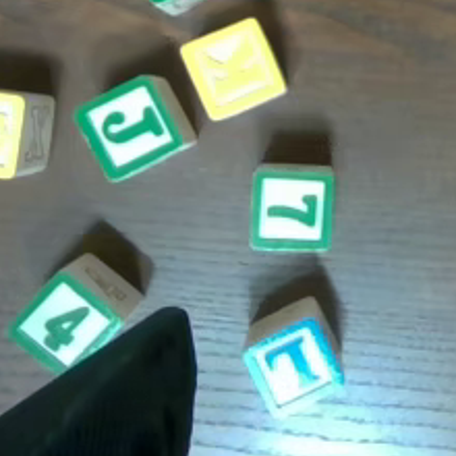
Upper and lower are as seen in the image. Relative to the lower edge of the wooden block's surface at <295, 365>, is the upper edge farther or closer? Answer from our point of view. closer
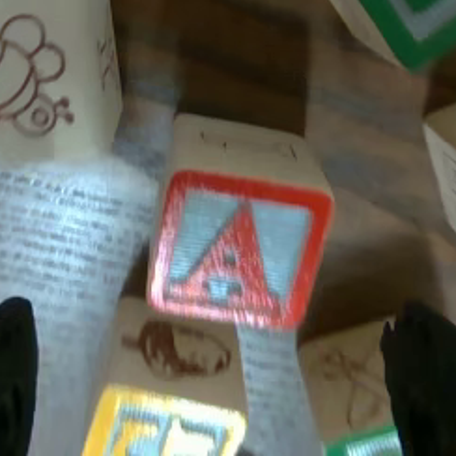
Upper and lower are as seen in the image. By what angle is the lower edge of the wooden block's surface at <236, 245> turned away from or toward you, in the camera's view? 30° away
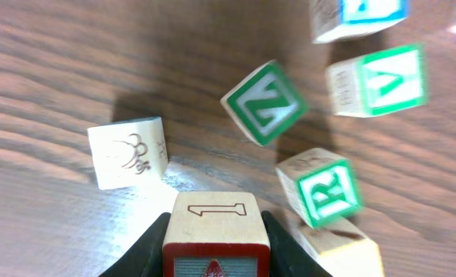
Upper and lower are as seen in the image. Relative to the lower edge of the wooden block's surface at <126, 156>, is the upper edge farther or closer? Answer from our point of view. closer
